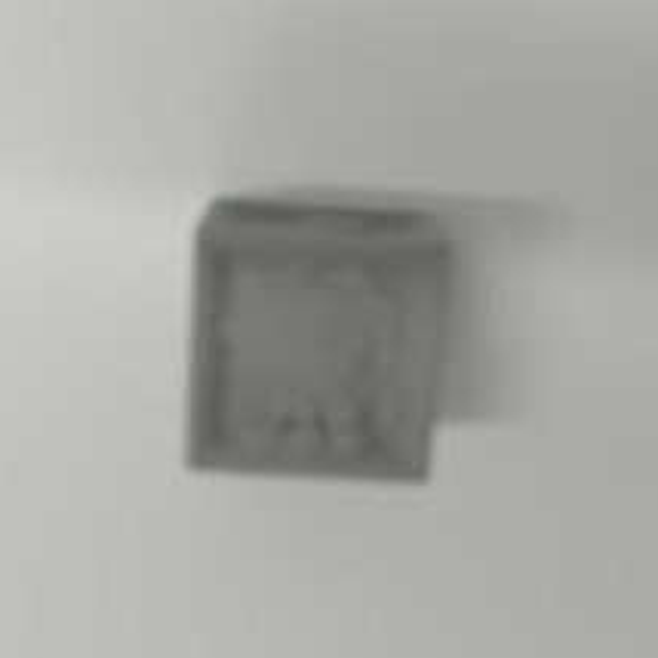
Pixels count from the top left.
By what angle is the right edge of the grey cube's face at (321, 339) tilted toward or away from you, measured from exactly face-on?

0 degrees

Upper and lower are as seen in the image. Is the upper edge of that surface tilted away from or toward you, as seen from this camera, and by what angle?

toward me by 8 degrees

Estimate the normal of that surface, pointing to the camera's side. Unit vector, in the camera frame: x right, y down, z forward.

[0.01, 0.12, -0.99]

